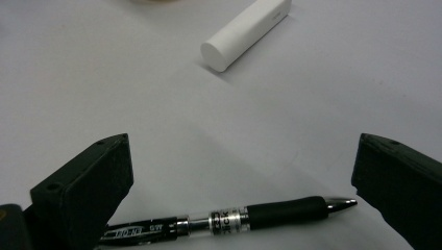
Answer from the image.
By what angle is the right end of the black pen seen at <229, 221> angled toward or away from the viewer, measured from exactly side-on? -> 4 deg toward.
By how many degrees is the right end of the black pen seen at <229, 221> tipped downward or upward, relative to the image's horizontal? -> 8 deg up.
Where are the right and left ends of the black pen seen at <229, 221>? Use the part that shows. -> <357, 202> and <99, 239>
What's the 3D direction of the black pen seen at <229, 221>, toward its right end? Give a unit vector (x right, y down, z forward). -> [0.99, -0.16, -0.03]
